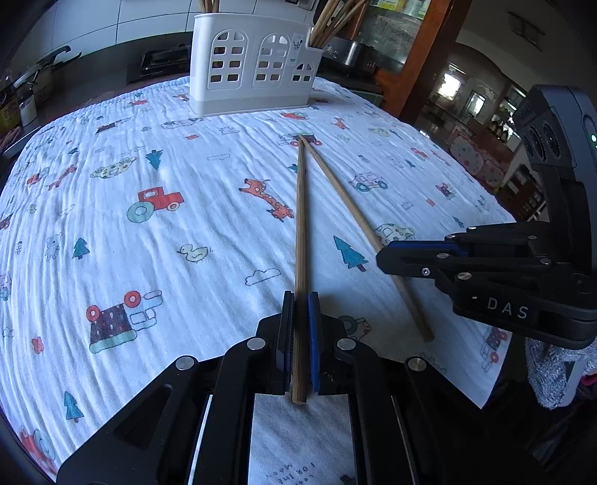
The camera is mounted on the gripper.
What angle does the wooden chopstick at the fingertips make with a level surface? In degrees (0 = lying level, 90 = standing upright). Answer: 2°
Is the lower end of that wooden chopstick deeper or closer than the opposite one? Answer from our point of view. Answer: closer
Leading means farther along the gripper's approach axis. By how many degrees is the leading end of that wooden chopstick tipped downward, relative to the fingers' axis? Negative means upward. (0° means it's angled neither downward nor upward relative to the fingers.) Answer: -38
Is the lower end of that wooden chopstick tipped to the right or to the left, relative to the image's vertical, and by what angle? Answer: 0°
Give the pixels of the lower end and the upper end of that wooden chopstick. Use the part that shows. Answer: (300,403) and (301,140)
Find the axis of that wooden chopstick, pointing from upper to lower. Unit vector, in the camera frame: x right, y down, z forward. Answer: [-0.01, 0.80, -0.59]
